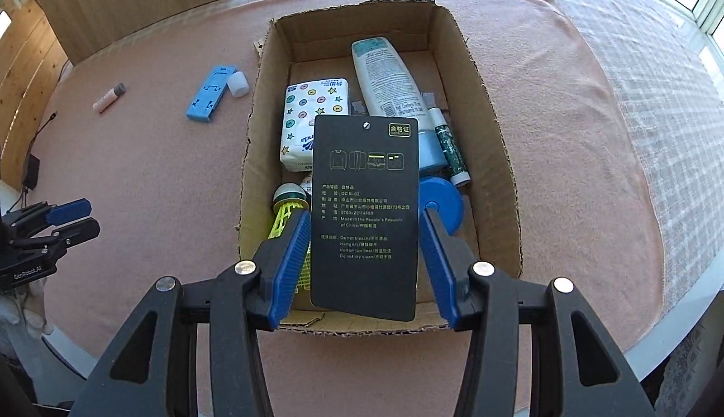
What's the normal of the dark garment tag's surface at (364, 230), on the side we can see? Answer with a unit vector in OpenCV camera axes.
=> x=0.06, y=-0.24, z=-0.97
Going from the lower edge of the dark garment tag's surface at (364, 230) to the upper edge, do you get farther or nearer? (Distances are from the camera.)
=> farther
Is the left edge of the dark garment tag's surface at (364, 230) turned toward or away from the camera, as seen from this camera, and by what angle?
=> toward the camera by 4°
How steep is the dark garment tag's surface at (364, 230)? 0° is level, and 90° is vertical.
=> 8°
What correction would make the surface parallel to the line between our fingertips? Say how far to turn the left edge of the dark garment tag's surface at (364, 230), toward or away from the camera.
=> turn it away from the camera by 3°
